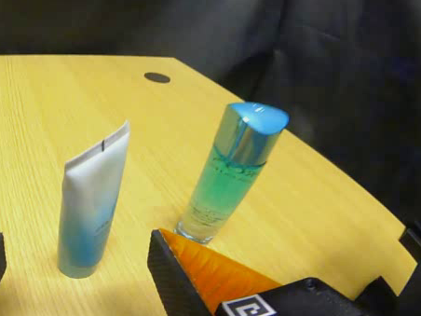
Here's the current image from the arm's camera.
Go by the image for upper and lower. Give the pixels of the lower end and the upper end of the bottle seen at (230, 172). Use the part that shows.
(191, 239) and (260, 102)
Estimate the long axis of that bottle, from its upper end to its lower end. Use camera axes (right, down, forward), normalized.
x=-0.27, y=0.75, z=0.60
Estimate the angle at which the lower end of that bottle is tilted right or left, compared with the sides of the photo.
left by 27°
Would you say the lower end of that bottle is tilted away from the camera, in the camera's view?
yes
